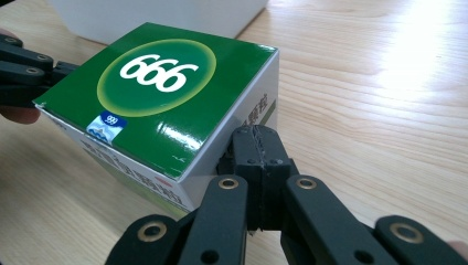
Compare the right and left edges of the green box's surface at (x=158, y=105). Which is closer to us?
right

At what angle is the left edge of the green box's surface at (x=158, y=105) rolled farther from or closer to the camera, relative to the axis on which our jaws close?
farther by 5°

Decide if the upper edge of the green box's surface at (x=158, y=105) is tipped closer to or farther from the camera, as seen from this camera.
farther

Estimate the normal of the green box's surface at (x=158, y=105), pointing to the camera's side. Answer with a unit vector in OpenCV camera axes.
[-0.08, -0.58, -0.81]

